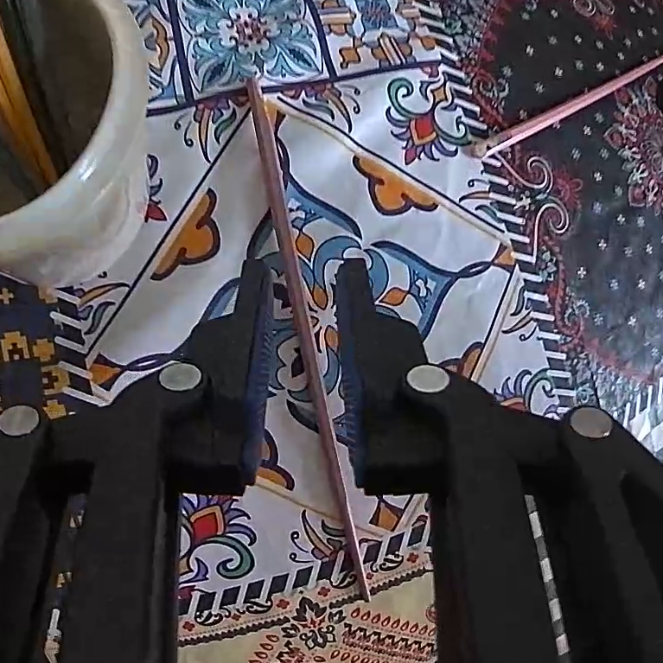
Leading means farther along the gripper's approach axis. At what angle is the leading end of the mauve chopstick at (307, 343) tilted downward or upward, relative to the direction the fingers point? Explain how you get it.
Ends: upper (254, 78); lower (366, 600)
Axis, lower to upper (right, down, forward): [-0.21, -0.98, -0.01]
Fingers: [-0.05, -0.58, 0.81]
Result: 54° up
